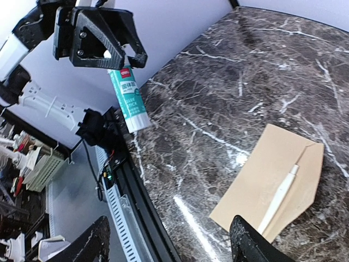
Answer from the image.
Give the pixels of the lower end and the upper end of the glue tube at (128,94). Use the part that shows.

(141,129) and (115,60)

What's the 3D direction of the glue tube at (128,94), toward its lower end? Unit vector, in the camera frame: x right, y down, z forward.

[0.35, 0.93, 0.11]

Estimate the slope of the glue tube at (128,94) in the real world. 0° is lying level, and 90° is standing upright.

46°

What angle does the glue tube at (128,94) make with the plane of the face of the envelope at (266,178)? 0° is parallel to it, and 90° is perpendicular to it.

47°

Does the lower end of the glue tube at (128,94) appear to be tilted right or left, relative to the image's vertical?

right

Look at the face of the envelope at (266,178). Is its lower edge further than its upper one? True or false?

false

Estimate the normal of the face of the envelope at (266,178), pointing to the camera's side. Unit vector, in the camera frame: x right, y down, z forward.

[-0.52, -0.50, -0.69]

